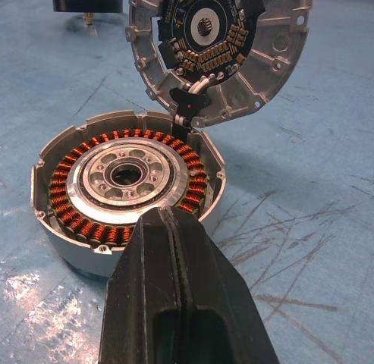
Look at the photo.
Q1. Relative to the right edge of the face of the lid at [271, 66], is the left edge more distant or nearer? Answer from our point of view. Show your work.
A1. Normal (right, down, forward): x=-0.61, y=0.31, z=-0.73
Result: More distant

